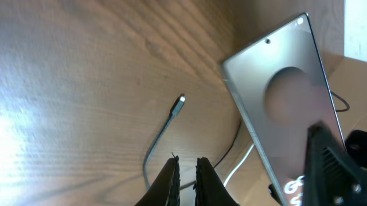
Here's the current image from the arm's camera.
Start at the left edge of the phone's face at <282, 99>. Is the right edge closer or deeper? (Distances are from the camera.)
deeper

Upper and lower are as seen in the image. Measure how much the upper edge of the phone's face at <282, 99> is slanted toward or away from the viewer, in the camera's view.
toward the viewer by 17 degrees

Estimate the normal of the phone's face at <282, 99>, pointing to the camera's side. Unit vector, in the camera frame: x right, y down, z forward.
(0.19, 0.24, -0.95)

